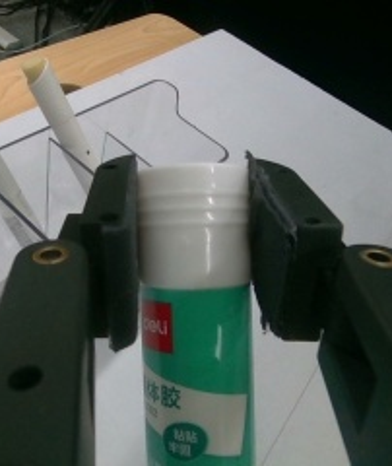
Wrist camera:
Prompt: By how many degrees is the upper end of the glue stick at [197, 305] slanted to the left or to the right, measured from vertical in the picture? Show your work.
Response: Ends: upper [186, 164]; lower [209, 465]
Result: Left by 4 deg.

